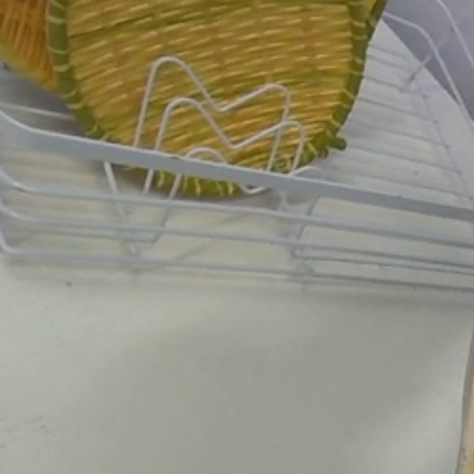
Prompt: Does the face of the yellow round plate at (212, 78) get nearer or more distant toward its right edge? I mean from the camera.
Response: More distant.

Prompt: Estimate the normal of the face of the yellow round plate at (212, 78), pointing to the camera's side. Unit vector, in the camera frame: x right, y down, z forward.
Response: [0.35, 0.22, -0.91]

